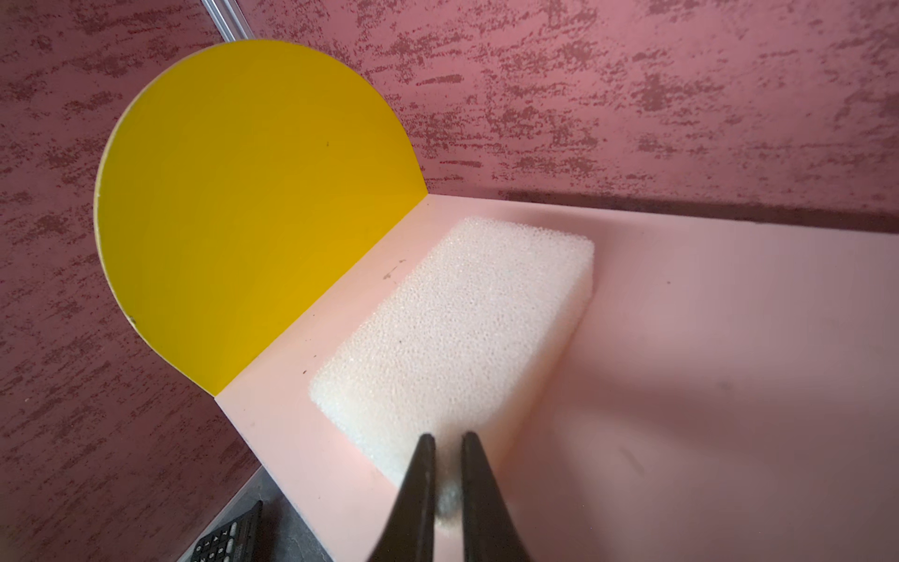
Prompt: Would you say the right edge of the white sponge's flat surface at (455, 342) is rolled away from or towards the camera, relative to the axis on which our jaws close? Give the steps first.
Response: Normal (right, down, forward): [-0.28, -0.68, -0.68]
Line between the fingertips: [1.00, 0.00, 0.03]
Result: towards the camera

